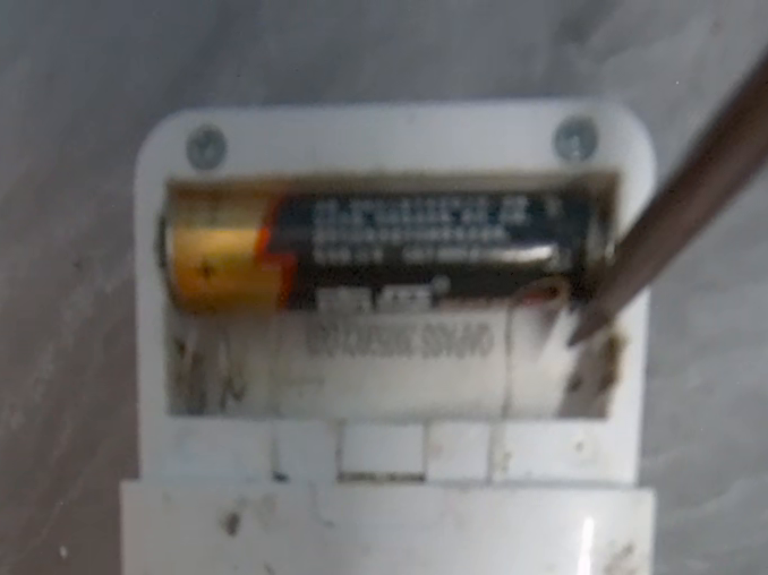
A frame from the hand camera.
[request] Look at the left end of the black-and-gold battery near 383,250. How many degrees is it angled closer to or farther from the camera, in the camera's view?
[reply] farther by 5 degrees
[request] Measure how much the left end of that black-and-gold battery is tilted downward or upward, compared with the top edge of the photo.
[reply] down by 1 degree
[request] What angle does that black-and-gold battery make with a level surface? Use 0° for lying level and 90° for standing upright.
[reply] 18 degrees
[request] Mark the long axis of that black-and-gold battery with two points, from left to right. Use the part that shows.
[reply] 162,253 and 606,247
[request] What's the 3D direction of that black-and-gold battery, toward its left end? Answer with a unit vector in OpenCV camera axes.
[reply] (-1.00, 0.01, 0.08)
